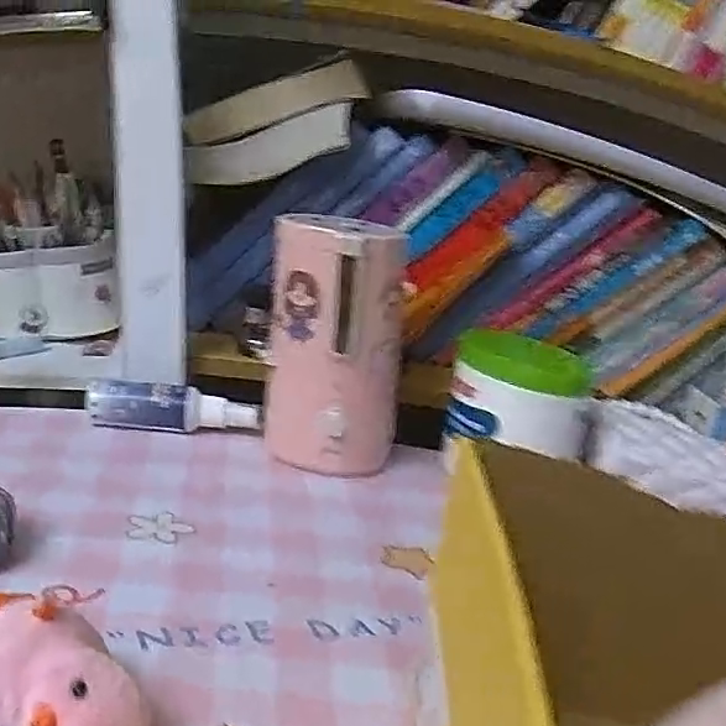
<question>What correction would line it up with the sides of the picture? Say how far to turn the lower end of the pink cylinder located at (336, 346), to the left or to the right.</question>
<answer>turn it to the right by 2°</answer>
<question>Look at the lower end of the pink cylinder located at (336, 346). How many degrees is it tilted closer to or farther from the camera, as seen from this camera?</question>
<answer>farther from the camera by 15°</answer>
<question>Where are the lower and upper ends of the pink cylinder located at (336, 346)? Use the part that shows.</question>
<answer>(329, 477) and (337, 216)</answer>
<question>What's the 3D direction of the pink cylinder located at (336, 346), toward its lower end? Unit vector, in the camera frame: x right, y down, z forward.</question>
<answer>x=-0.08, y=0.96, z=0.26</answer>
